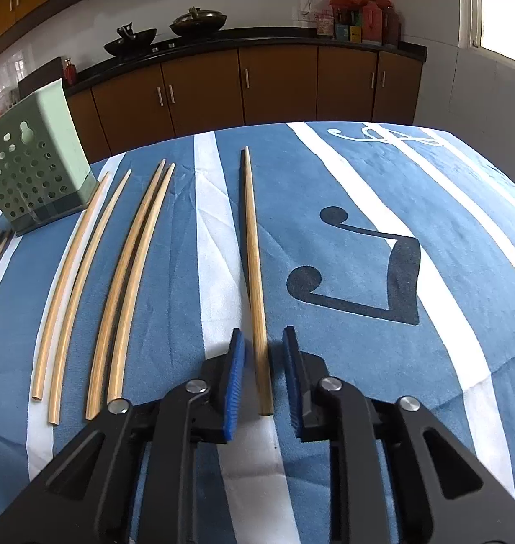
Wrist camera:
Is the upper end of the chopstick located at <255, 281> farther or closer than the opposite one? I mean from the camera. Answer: Farther
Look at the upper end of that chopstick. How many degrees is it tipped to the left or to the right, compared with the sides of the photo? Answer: 4 deg to the left
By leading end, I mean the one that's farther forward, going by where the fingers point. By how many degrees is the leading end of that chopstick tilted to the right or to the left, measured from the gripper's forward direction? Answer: 6 deg to the left
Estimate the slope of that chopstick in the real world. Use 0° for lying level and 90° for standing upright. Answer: 0 deg
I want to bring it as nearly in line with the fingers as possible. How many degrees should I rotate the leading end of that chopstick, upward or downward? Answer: Turn it 36 deg downward
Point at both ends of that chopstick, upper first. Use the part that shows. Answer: <246, 146> and <266, 415>
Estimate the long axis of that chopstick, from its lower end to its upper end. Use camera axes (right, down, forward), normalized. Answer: (-0.06, -0.77, 0.63)
